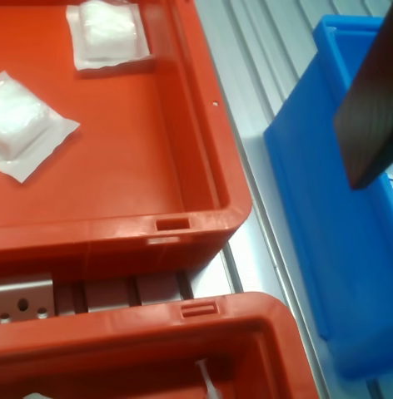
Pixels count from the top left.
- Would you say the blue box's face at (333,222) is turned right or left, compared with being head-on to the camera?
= Left
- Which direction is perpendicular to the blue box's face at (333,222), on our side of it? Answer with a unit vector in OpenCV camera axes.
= [-0.96, 0.07, -0.29]
